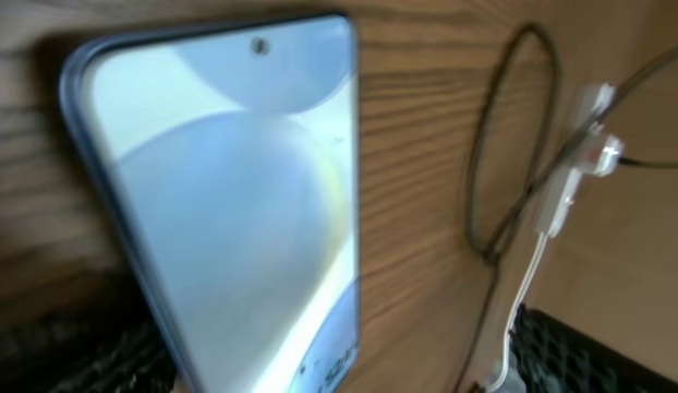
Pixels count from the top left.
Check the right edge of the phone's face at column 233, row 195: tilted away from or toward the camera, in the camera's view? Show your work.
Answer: Normal (right, down, forward): x=0.78, y=0.28, z=-0.57
Result: Away
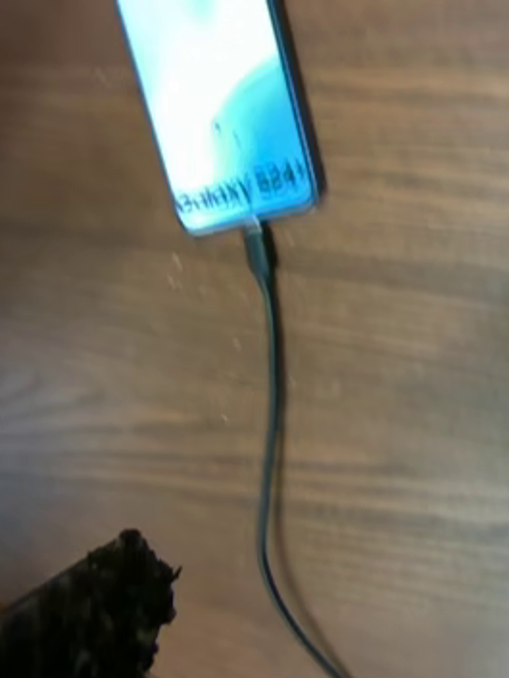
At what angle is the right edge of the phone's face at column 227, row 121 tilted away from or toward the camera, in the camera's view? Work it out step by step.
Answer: Normal (right, down, forward): x=-0.61, y=0.26, z=-0.75
Result: Toward by 40°
